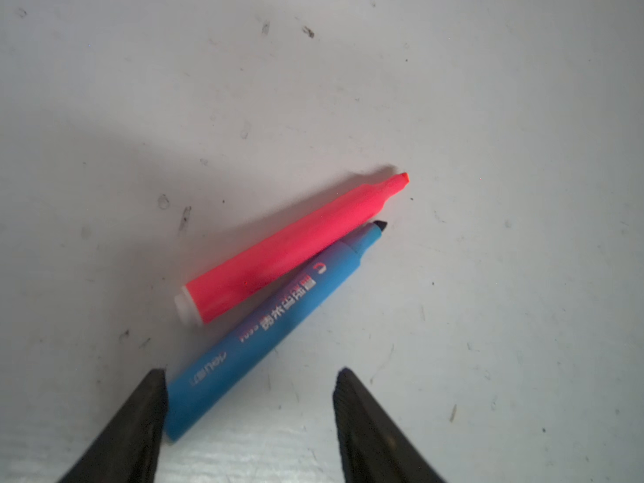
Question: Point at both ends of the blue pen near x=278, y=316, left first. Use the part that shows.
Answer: x=160, y=425 and x=382, y=218

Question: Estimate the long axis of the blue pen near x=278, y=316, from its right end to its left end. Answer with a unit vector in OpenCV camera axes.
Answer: (-0.67, 0.57, -0.47)

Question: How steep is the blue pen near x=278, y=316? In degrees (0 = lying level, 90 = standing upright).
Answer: 1 degree

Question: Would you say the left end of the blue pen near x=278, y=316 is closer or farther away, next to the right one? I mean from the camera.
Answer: closer

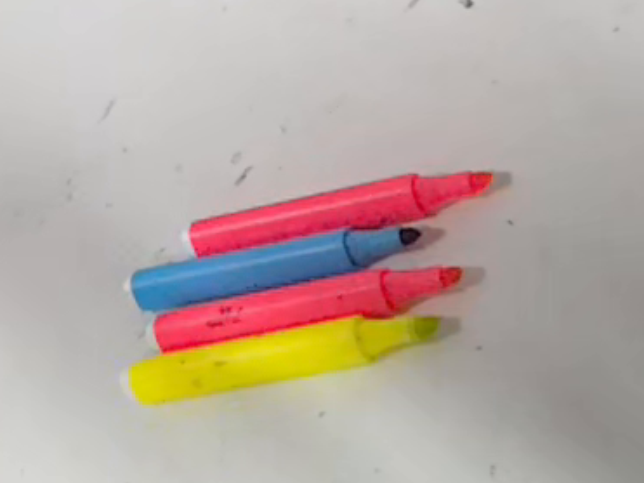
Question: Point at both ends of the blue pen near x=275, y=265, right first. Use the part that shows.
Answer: x=423, y=235 and x=131, y=294

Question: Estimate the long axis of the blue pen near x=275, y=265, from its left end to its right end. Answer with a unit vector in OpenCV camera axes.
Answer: (0.90, -0.18, -0.40)

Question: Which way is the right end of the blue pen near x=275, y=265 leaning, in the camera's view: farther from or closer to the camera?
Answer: closer

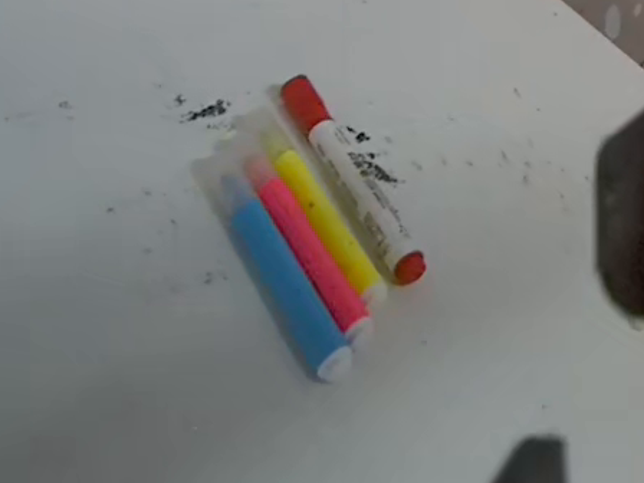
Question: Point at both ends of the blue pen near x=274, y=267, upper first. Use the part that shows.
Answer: x=211, y=157 and x=338, y=377

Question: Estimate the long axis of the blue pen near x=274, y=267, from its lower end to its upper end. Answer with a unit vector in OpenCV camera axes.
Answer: (-0.44, -0.65, 0.62)

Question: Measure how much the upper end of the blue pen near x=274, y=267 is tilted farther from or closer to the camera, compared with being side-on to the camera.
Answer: farther by 39 degrees

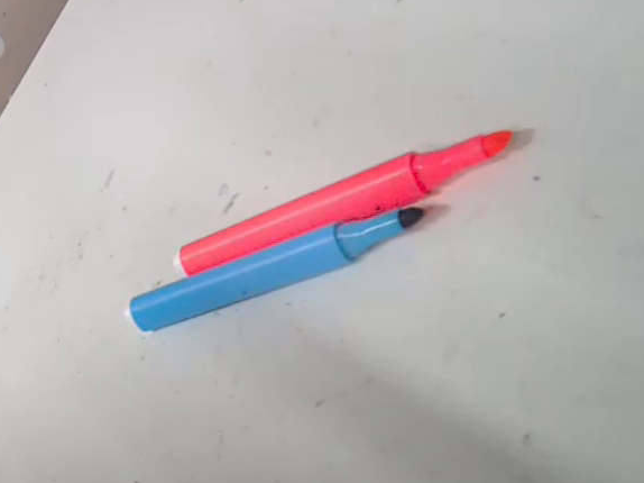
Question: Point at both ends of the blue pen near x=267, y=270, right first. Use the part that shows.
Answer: x=422, y=212 and x=132, y=320

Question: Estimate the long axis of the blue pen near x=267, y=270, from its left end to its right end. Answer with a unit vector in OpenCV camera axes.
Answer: (0.87, -0.31, -0.39)

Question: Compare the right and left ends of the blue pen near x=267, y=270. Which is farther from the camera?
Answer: left

